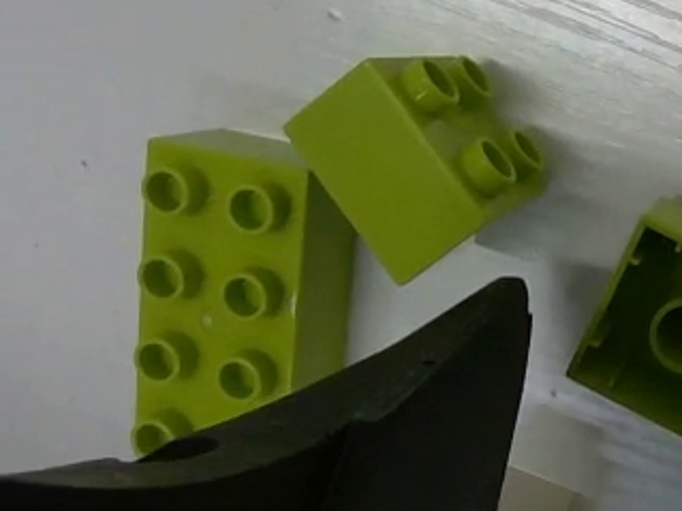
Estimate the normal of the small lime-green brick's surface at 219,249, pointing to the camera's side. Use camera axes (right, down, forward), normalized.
[-0.48, 0.26, -0.84]
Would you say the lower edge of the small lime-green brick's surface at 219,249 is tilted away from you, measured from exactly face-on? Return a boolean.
true
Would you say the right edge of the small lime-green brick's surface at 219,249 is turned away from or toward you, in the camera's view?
toward
